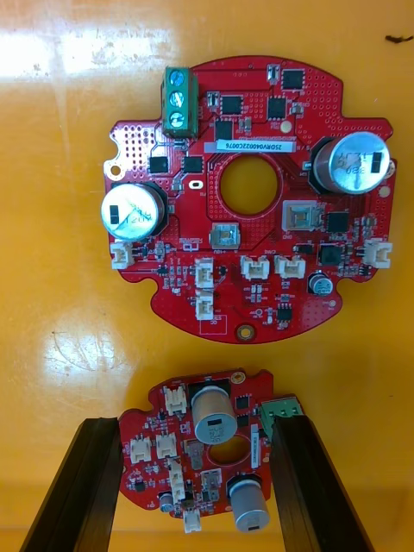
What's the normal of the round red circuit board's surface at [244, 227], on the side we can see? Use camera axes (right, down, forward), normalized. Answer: [0.00, 0.26, -0.97]
